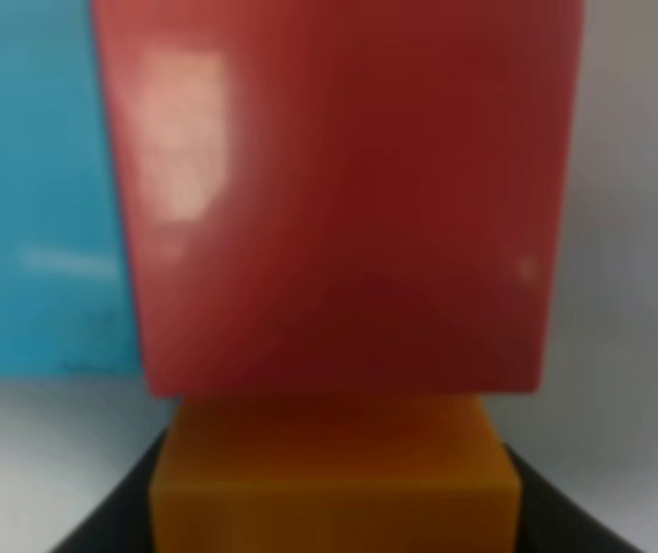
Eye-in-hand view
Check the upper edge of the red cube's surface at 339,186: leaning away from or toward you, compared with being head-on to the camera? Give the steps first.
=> Normal (right, down, forward): (0.02, 0.30, -0.95)
Result: toward
